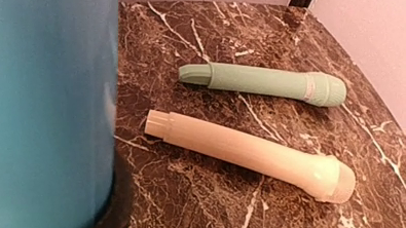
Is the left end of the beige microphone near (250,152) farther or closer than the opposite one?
Closer.
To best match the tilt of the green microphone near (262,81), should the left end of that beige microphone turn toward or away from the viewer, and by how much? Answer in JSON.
{"turn": "toward", "degrees": 11}
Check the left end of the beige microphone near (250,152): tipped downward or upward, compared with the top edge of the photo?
Up.
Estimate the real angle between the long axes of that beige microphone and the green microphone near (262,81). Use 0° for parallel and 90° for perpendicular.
17°.
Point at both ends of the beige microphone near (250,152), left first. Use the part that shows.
(146,121) and (354,188)
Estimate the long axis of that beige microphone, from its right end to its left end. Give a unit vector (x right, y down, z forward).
(-0.96, -0.26, -0.07)
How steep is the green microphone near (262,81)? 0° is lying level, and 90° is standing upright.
5°.
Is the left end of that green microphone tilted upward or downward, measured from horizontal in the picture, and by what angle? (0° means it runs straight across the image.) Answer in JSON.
{"direction": "up", "degrees": 7}
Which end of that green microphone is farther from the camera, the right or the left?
Right.
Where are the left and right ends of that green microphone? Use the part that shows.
(179,73) and (346,93)
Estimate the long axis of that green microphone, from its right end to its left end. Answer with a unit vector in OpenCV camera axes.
(-0.96, -0.05, -0.27)
